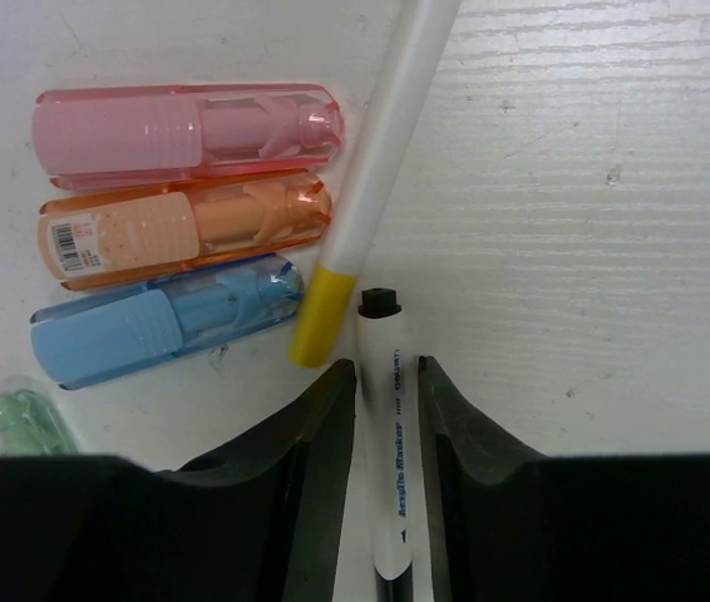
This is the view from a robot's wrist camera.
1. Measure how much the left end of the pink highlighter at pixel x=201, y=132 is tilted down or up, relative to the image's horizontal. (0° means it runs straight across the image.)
down by 5°
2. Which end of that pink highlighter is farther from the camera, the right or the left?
the left end
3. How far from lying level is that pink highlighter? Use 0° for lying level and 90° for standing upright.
4°
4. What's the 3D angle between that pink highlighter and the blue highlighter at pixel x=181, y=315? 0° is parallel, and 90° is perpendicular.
13°
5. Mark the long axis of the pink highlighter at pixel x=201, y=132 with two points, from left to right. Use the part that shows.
x=33, y=145 and x=342, y=121
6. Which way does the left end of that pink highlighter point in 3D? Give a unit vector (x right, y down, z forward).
x=-0.99, y=0.06, z=0.14
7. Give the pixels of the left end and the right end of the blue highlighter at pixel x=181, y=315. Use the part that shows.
x=36, y=359 and x=301, y=278
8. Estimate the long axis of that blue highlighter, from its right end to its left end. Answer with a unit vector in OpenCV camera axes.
x=-0.94, y=0.28, z=0.18
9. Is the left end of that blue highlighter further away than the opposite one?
yes
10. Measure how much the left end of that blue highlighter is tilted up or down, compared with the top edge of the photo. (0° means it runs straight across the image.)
down by 17°
